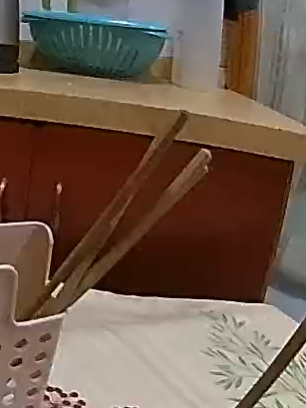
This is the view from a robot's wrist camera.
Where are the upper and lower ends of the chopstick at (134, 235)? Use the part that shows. (211, 153) and (51, 314)
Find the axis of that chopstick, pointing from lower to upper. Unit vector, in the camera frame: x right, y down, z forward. x=0.71, y=-0.69, z=-0.12
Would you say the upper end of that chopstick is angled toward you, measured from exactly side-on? yes
